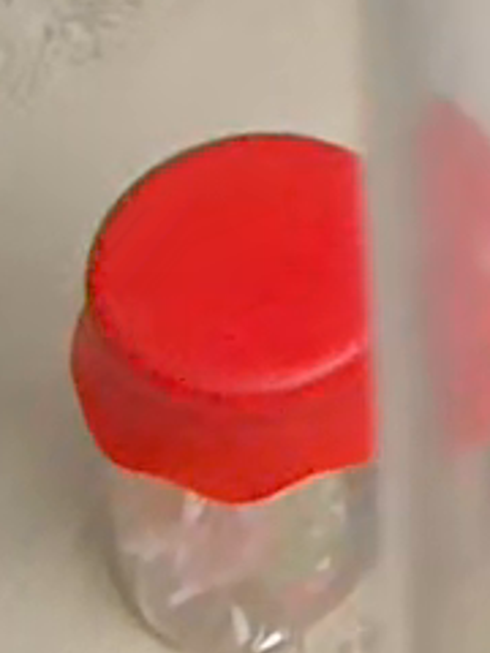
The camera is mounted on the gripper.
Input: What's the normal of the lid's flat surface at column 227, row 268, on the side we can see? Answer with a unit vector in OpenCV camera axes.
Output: (-0.05, -0.57, -0.82)
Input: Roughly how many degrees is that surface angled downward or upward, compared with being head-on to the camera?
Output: 36° up
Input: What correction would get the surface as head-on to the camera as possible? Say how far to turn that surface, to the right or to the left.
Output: Turn it 4° right
